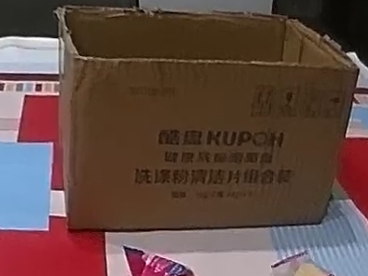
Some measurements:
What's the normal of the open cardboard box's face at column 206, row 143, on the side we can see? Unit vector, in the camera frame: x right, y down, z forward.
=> [0.21, 0.48, -0.85]
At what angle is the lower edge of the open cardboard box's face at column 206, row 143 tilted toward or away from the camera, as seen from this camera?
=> away by 30 degrees
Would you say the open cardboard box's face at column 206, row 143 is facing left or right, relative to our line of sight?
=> right
